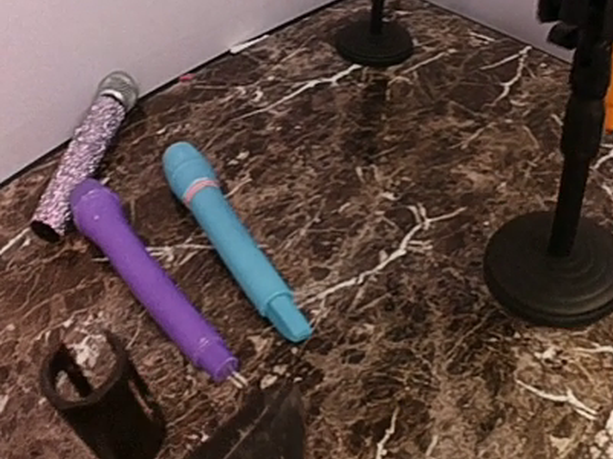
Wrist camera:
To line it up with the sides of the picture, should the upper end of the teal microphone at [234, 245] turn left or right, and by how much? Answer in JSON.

{"turn": "right", "degrees": 34}

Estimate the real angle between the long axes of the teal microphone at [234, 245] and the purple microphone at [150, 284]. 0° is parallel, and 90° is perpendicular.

10 deg.

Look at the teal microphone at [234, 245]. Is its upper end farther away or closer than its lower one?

Farther away.

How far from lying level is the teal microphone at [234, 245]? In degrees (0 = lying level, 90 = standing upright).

4 deg.

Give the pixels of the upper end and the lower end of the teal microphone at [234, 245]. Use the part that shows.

[171, 145] and [304, 340]

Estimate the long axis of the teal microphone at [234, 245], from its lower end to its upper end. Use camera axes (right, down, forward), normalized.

(-0.56, -0.67, 0.50)

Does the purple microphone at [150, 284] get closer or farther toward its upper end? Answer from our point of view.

Farther.

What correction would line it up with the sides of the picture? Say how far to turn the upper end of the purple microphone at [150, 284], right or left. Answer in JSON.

{"turn": "right", "degrees": 39}

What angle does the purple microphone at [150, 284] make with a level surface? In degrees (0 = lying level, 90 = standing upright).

4 deg.

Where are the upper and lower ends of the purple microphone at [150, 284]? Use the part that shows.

[78, 185] and [231, 375]

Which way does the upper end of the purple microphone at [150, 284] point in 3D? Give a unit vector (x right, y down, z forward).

(-0.69, -0.58, 0.44)

